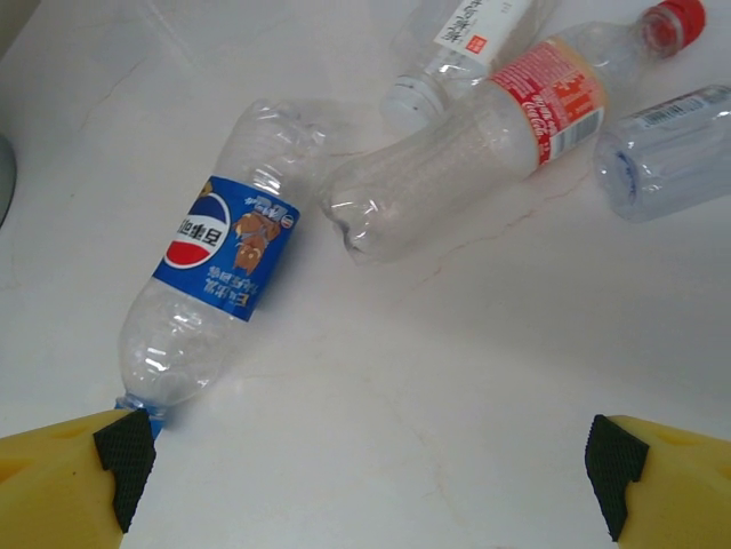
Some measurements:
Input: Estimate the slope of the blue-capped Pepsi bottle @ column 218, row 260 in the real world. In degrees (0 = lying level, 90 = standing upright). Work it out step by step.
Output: Ends: lower column 134, row 426; upper column 297, row 107
Axis, upper to lower (right, down, forward): x=-0.41, y=0.90, z=-0.16
Up: x=-0.27, y=-0.35, z=-0.90
Result: 4 degrees
